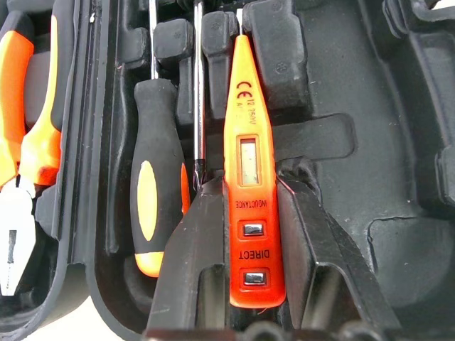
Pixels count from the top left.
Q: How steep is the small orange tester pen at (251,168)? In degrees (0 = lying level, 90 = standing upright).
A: 4 degrees
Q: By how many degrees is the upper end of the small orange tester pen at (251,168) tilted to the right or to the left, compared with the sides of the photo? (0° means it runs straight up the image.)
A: left by 4 degrees
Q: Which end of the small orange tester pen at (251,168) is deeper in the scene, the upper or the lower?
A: upper
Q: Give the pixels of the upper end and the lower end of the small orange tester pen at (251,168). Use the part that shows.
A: (241,28) and (260,308)
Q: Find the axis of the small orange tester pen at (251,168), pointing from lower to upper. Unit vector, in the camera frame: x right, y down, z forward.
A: (-0.04, -0.94, 0.35)
